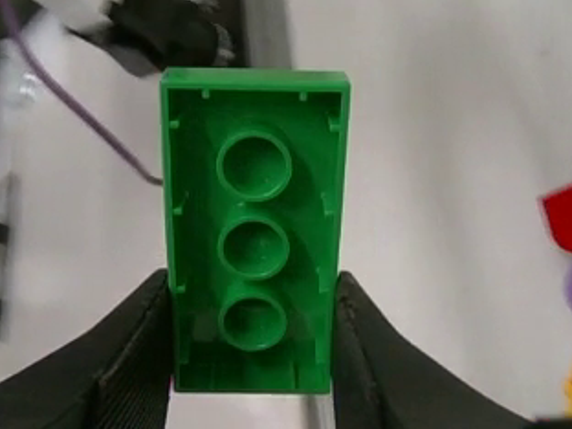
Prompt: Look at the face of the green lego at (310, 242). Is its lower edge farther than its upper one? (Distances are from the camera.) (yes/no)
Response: yes

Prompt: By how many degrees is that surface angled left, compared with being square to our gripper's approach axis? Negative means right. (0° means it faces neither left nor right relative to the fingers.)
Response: -4

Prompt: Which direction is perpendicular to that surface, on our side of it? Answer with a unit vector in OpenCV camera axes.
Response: x=0.06, y=0.33, z=-0.94

